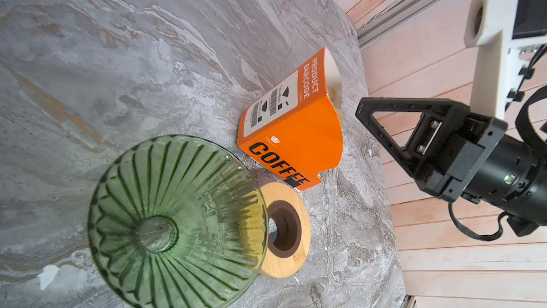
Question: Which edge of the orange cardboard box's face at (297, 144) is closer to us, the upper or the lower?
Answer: upper

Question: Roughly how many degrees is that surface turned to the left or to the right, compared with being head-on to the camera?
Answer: left by 9 degrees

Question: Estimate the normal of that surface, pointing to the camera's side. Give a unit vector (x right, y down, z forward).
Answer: x=-0.15, y=0.79, z=-0.59

